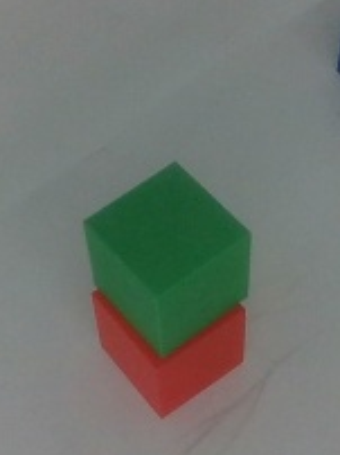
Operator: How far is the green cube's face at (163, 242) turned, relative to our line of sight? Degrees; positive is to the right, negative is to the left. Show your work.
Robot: Normal (right, down, forward): (-0.02, -0.51, -0.86)
Result: -2
